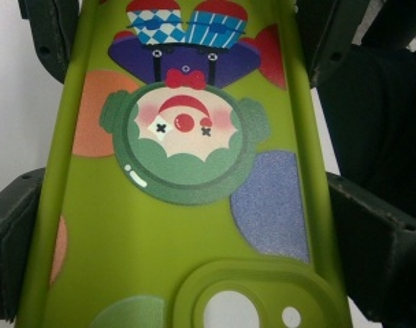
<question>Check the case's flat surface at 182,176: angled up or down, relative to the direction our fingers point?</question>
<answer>up</answer>
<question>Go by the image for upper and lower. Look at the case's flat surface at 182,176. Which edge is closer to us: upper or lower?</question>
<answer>lower</answer>
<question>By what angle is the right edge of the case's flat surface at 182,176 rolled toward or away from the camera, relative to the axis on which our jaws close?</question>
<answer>1° toward</answer>
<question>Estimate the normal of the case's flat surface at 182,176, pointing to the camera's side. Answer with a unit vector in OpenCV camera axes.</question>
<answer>x=0.17, y=-0.37, z=-0.91</answer>
